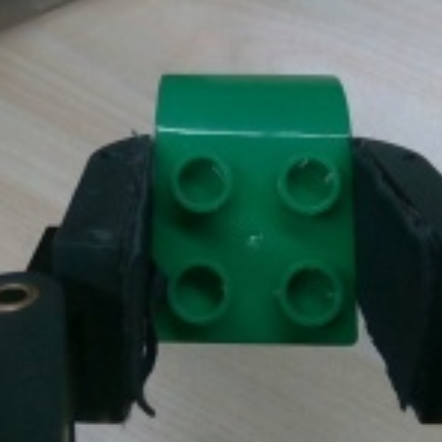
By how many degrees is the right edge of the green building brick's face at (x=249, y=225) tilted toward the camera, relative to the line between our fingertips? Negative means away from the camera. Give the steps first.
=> Normal (right, down, forward): [-0.01, 0.12, -0.99]
Line between the fingertips: [1.00, 0.00, 0.04]
Result: 3
